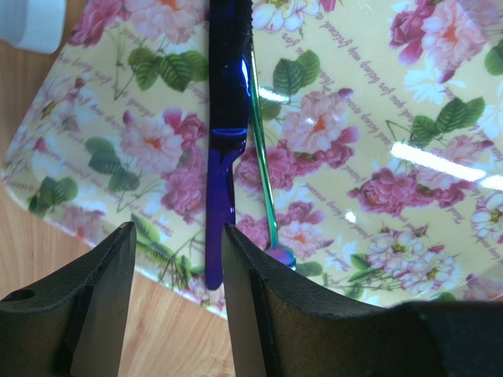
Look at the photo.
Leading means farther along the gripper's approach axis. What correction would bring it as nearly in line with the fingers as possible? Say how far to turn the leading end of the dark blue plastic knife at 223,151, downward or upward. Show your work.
Ends: upper 237,0; lower 210,289
Axis, lower to upper (right, down, forward): [0.13, -0.85, -0.51]
Fingers: [-0.12, -0.76, 0.64]
Result: turn it down by 72°
